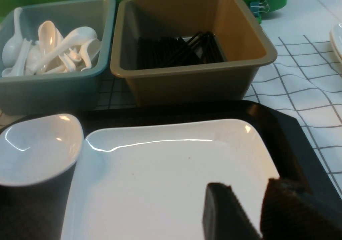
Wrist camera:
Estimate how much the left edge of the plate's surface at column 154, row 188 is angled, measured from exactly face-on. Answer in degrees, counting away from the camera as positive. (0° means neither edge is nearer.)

5

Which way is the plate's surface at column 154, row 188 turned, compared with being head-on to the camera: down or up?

up

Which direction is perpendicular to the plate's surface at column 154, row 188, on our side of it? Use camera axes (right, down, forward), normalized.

[-0.04, -0.74, -0.67]

